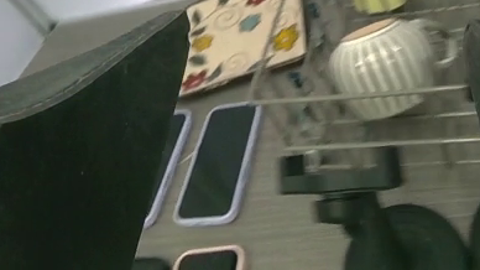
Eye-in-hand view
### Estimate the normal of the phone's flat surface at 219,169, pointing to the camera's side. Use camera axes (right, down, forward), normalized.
(-0.43, -0.55, -0.72)

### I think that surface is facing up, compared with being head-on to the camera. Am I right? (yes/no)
yes

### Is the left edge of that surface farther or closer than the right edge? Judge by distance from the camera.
farther

